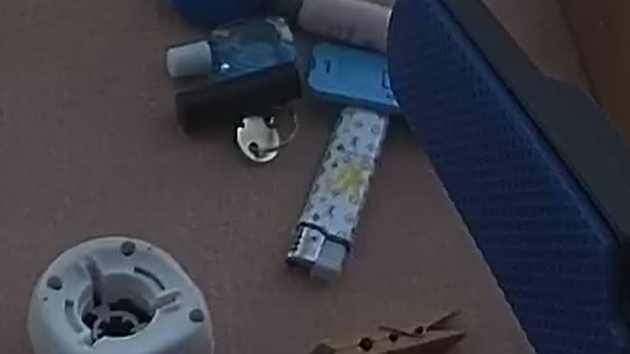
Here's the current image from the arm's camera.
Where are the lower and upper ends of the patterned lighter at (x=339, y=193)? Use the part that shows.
(x=309, y=277) and (x=366, y=107)
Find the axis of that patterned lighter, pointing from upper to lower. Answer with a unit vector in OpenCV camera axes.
x=-0.25, y=0.81, z=-0.52
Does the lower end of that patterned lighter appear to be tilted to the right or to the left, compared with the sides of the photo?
Left.
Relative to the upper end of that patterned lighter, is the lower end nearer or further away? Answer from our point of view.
Nearer.
